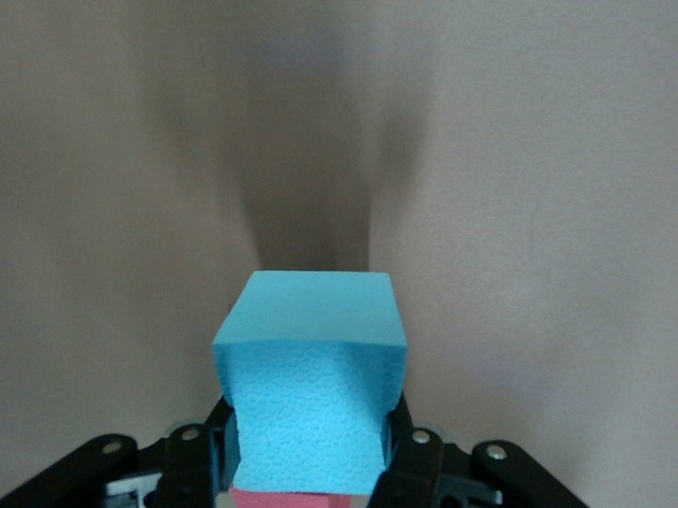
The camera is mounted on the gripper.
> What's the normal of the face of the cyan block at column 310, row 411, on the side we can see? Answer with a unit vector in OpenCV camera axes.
(-0.03, 0.31, -0.95)
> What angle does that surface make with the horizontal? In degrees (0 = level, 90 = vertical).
9 degrees
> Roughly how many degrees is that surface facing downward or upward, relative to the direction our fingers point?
down by 14 degrees
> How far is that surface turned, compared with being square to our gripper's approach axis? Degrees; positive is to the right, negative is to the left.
-1
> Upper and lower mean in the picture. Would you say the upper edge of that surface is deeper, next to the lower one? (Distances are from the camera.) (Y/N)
N
